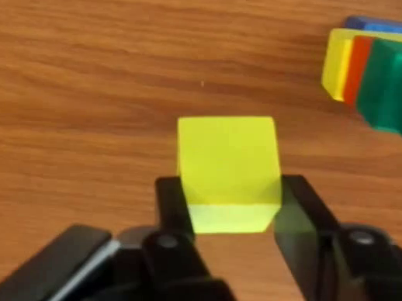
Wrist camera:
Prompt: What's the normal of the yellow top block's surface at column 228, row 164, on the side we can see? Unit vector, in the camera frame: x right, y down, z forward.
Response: x=0.13, y=-0.41, z=-0.91

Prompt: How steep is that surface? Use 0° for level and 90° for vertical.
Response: 45°

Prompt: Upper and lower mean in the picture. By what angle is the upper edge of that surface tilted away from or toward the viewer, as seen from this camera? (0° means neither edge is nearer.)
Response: 23° away

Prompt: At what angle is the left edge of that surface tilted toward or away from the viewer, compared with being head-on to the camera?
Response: 11° toward

